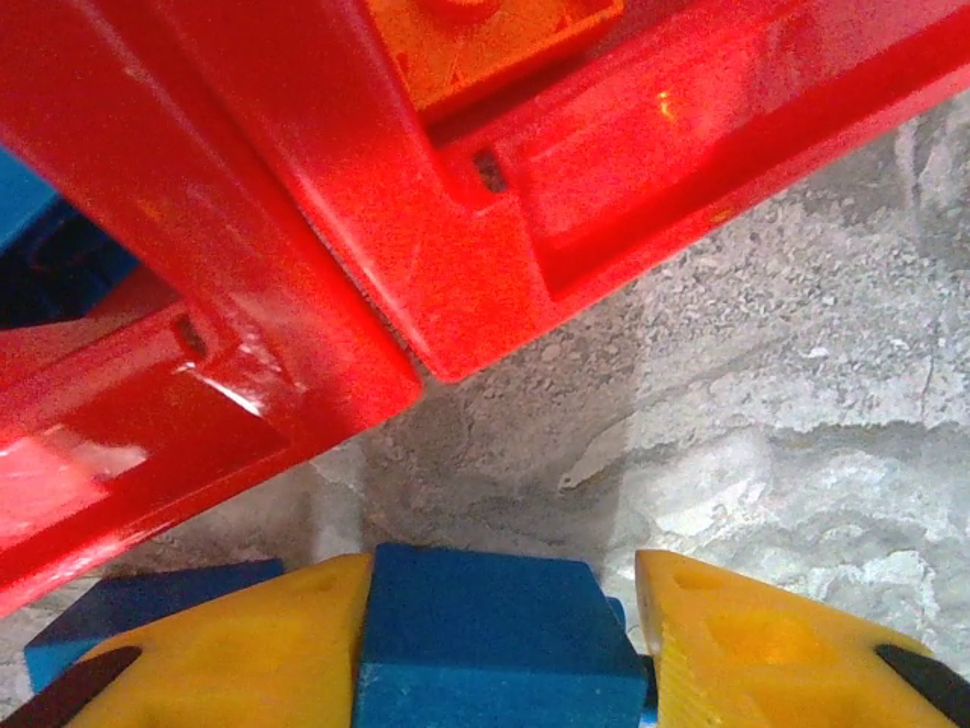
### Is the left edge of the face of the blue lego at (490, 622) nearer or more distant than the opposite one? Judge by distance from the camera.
Nearer

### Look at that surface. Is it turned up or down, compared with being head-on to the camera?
Up

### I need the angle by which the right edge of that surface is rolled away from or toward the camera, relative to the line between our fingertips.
7 deg away from the camera

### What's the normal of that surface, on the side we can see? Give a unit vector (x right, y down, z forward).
x=0.11, y=-0.98, z=-0.15

